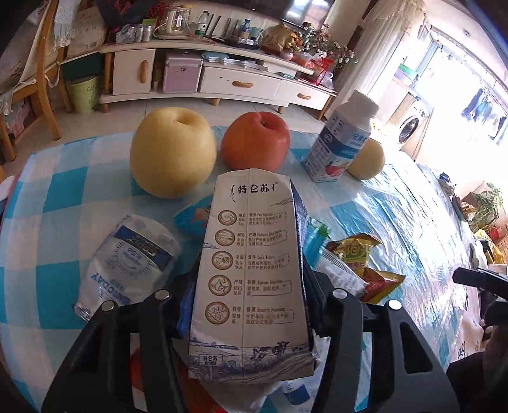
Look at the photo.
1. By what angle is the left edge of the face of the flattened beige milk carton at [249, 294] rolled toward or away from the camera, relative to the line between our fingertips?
Away from the camera by 3°.
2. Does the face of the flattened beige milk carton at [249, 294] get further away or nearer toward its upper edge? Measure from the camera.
Further away.
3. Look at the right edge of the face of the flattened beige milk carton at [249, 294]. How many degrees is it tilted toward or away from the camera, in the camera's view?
Toward the camera by 3°.
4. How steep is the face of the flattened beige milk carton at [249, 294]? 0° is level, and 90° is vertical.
20°.
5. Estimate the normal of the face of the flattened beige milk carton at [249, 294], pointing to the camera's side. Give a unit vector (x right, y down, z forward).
[-0.03, -0.62, -0.78]
